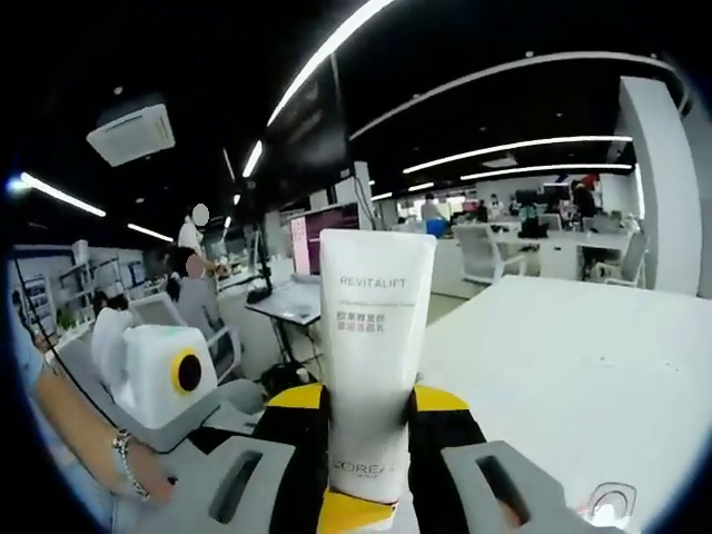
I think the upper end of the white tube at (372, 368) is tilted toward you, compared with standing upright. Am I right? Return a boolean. false
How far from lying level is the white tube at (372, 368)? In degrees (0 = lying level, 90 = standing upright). 72 degrees
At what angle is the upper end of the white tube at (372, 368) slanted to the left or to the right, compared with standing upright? to the right by 12 degrees
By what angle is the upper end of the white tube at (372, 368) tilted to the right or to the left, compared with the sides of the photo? to the right by 2 degrees
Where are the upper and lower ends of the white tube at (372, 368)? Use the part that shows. (376, 230) and (366, 502)
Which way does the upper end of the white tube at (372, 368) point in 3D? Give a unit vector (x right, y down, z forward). [0.03, -1.00, 0.07]
